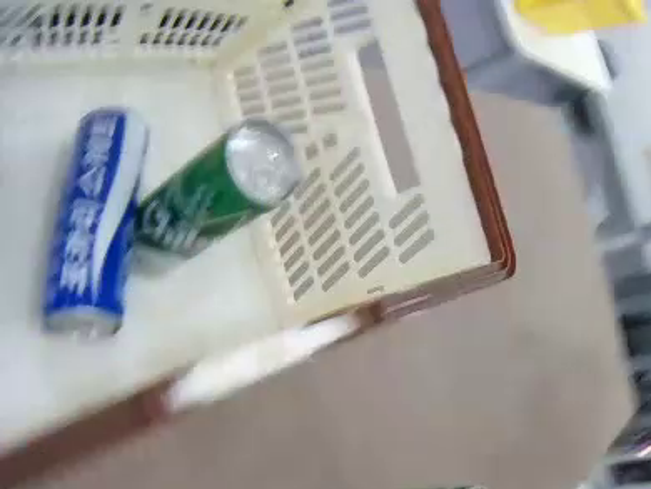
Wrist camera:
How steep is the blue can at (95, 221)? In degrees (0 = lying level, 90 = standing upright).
1°

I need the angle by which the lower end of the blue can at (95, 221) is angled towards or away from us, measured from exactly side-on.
26° towards us

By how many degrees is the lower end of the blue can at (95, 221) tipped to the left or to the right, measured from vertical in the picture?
8° to the left

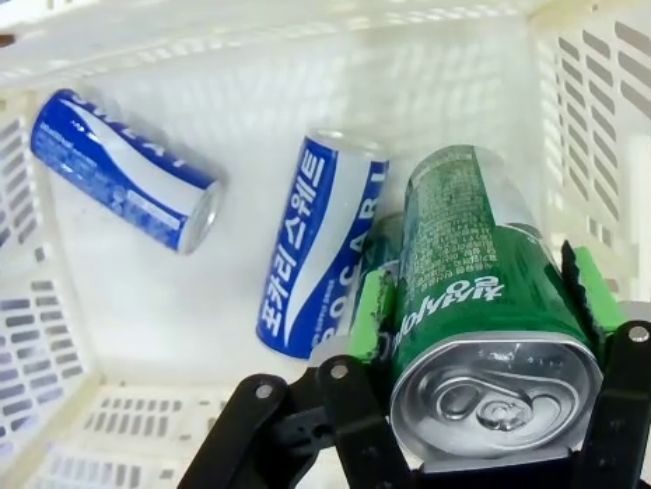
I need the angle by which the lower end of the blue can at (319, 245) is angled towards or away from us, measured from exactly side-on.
21° away from us

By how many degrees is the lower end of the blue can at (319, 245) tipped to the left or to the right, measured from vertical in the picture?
15° to the left

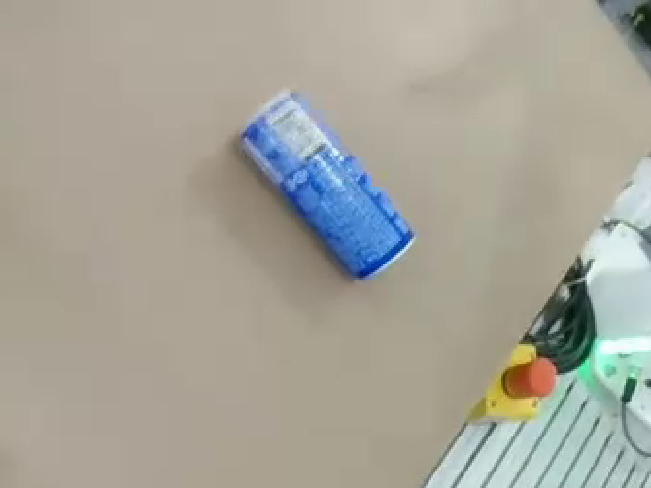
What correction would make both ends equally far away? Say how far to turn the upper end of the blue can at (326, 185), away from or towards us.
turn it 3° away from us

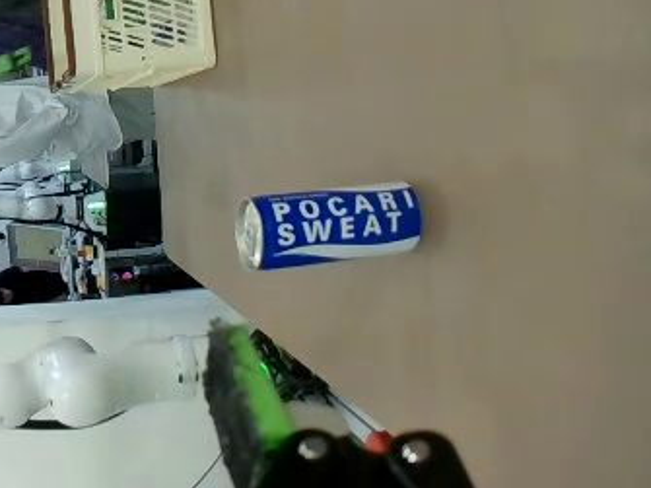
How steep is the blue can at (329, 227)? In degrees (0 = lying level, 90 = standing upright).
84°

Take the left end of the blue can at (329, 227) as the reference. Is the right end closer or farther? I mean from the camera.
farther

